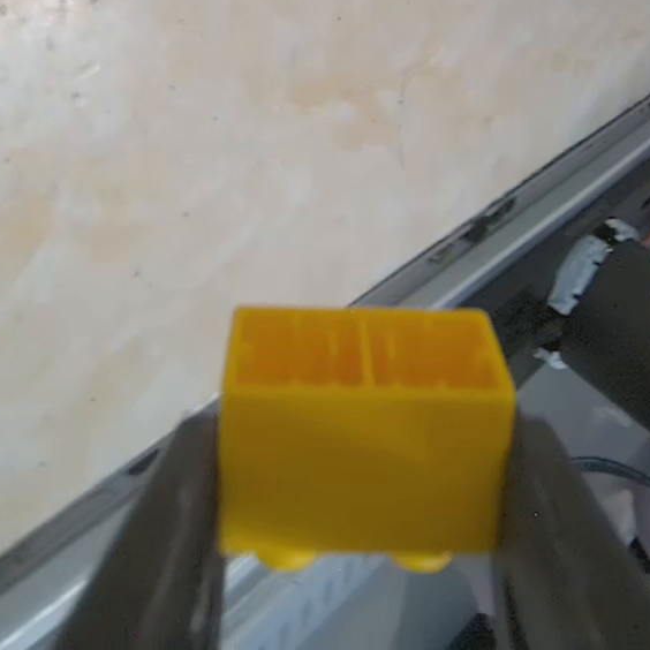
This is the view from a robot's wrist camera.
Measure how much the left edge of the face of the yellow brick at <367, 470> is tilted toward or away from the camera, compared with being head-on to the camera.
Toward the camera by 4 deg

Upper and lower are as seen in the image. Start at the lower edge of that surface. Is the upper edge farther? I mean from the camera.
No

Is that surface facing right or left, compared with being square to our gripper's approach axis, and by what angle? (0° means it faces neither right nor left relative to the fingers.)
Right by 1 deg

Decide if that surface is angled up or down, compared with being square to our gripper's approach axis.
Up

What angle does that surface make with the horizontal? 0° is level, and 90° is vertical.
45 deg

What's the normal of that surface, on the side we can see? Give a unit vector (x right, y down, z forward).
[0.01, 0.51, -0.86]

